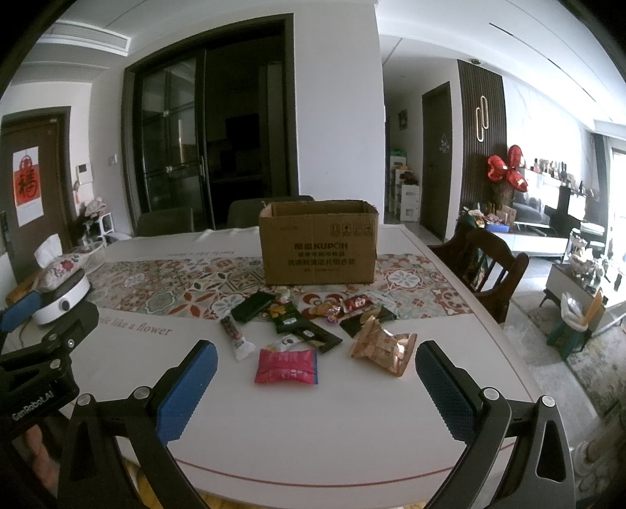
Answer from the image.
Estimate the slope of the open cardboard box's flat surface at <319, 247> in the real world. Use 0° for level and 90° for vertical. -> 88°
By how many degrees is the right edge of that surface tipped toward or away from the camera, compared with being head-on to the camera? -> 0°
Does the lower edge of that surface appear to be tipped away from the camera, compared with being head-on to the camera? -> yes
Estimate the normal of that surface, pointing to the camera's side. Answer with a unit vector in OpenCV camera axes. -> [-0.02, 0.41, -0.91]
